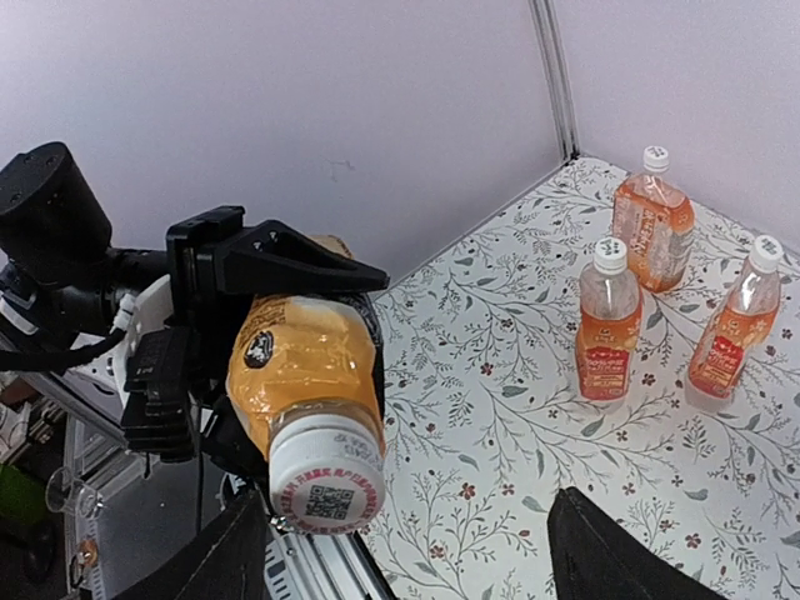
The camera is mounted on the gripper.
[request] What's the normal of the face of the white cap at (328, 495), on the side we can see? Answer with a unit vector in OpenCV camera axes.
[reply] (0.14, 0.35, -0.93)
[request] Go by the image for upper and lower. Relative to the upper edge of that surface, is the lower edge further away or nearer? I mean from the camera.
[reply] Further away
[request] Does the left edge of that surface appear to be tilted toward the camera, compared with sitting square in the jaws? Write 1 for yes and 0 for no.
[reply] 1
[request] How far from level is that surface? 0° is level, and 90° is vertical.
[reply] 69 degrees
